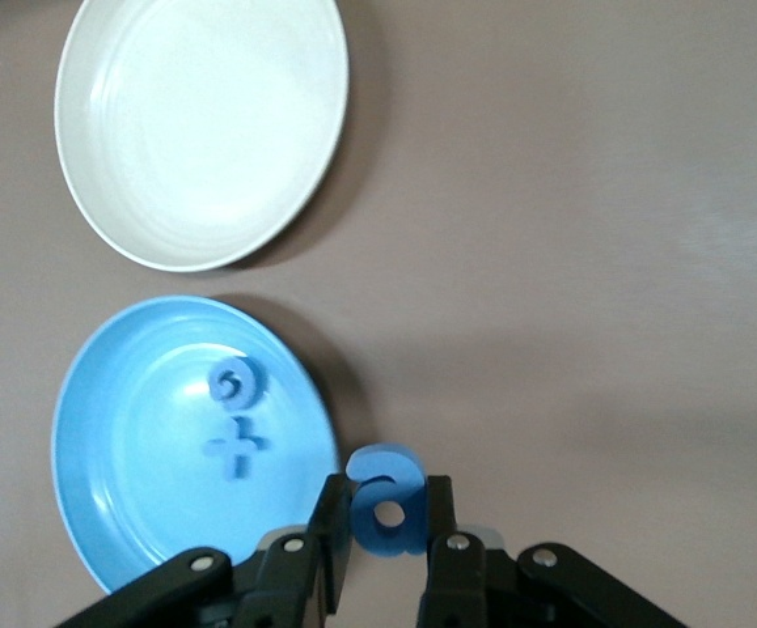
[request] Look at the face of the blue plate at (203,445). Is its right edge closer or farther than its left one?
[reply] closer
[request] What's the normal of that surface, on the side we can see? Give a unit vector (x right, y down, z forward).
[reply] (-0.37, 0.01, -0.93)
